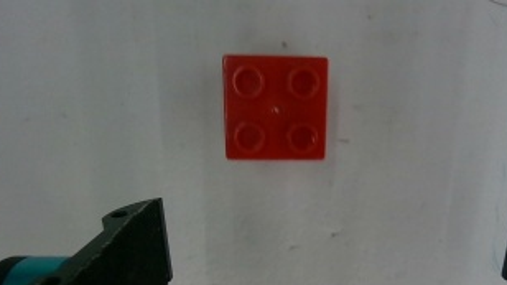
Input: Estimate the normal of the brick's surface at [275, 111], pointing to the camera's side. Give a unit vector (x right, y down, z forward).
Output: [-0.01, 0.10, -0.99]
